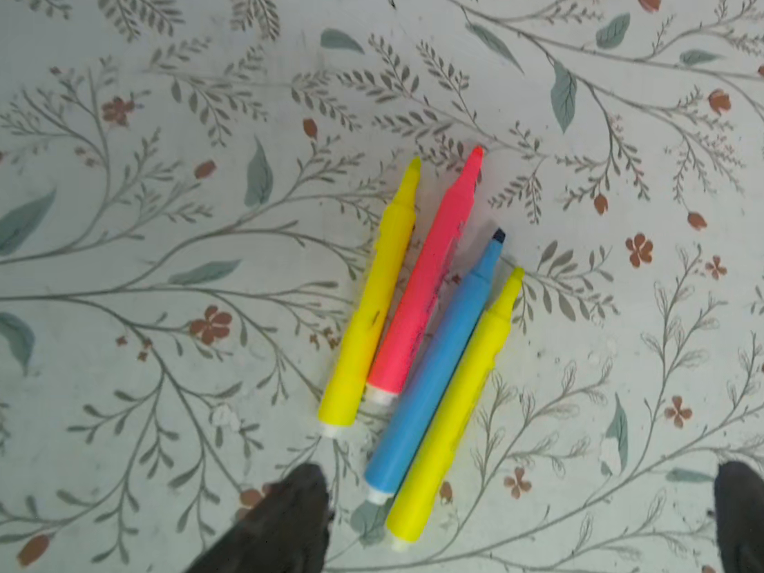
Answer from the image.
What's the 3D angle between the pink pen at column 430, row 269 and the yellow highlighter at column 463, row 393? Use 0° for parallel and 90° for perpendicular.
6°

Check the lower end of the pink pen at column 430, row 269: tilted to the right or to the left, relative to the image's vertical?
Left

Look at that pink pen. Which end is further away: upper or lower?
Upper

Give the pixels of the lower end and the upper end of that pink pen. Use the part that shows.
column 376, row 404 and column 479, row 146

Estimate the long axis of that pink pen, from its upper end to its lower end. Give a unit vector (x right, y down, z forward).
[-0.39, 0.92, -0.09]

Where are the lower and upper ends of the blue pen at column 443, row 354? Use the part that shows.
column 371, row 502 and column 503, row 230

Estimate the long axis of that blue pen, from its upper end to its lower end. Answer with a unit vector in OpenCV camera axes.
[-0.48, 0.88, -0.05]

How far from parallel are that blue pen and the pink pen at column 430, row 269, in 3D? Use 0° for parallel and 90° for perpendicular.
6°

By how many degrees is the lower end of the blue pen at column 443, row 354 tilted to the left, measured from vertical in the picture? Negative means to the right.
26

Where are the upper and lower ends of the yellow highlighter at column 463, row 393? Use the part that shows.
column 520, row 267 and column 394, row 546

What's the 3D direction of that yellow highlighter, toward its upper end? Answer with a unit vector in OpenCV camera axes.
[0.47, -0.88, 0.08]

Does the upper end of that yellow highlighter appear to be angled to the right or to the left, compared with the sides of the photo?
Right

